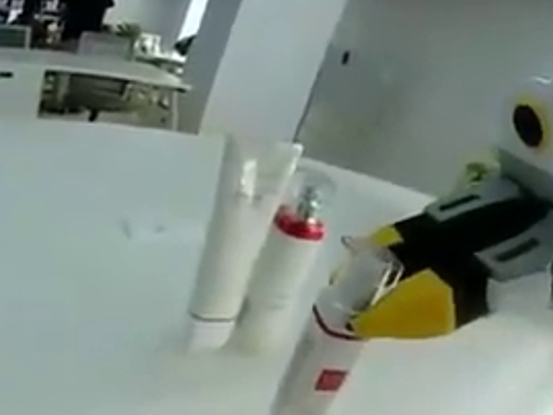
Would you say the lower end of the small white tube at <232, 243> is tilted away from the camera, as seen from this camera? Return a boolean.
True
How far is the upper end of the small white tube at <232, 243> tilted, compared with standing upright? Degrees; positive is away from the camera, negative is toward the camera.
2
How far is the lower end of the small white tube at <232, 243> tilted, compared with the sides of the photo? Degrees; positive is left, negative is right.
17
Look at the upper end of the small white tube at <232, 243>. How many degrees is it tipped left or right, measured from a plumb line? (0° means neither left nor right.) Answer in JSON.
{"direction": "left", "degrees": 1}
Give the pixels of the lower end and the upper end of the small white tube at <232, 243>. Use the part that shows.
<200, 352> and <266, 134>
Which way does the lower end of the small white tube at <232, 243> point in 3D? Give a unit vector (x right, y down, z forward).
x=-0.31, y=0.91, z=0.28
